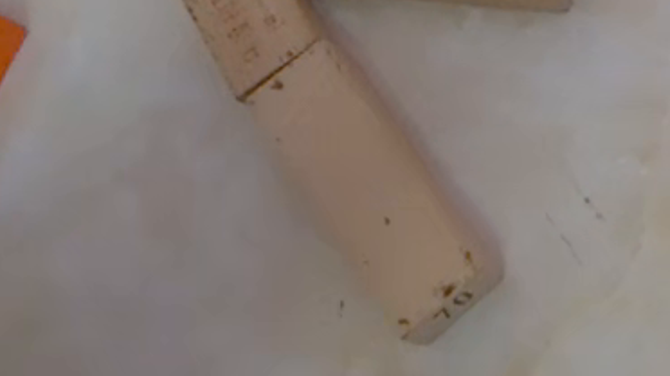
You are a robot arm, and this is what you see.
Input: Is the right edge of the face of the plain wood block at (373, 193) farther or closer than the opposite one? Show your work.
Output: Normal (right, down, forward): (-0.46, -0.24, -0.85)
Result: closer
